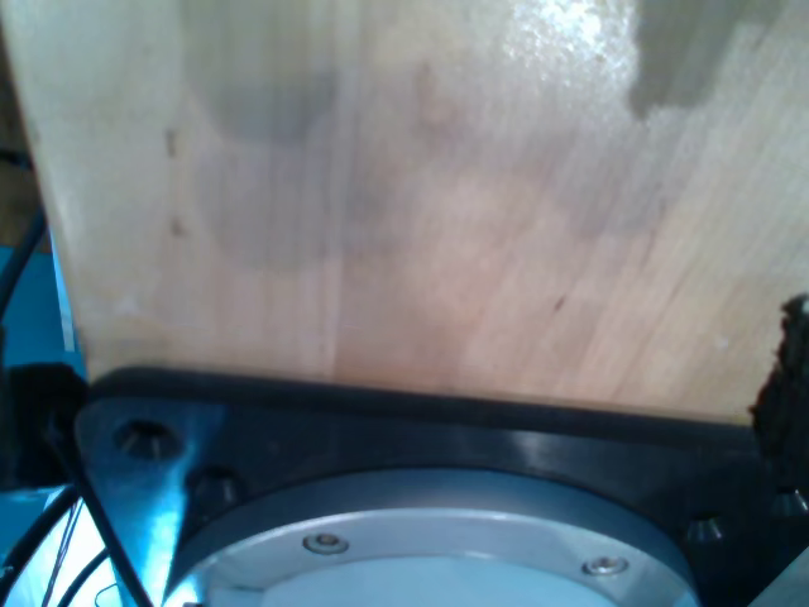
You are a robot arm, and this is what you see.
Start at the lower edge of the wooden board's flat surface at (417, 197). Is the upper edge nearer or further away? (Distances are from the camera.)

Nearer

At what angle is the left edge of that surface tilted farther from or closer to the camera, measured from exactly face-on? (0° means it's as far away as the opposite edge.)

0 degrees

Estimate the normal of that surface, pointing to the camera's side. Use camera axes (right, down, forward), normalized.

x=-0.02, y=0.69, z=-0.72

